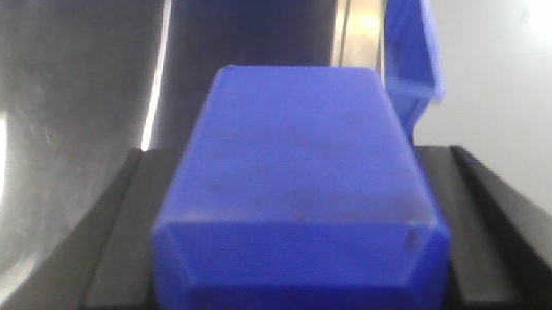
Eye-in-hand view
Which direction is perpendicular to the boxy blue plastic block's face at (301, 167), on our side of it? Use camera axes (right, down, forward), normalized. (-0.05, -0.85, -0.52)
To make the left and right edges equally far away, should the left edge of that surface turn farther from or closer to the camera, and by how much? turn it 3° closer to the camera
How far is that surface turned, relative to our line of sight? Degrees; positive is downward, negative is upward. -57
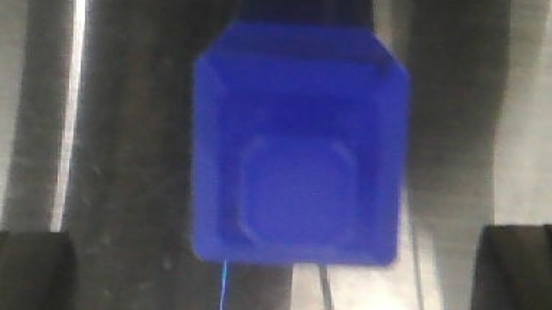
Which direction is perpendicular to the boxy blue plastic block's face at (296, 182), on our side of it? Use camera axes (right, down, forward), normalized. (-0.03, 0.24, -0.97)
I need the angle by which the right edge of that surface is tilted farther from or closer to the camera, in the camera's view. 0°
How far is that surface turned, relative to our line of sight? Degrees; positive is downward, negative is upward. 16
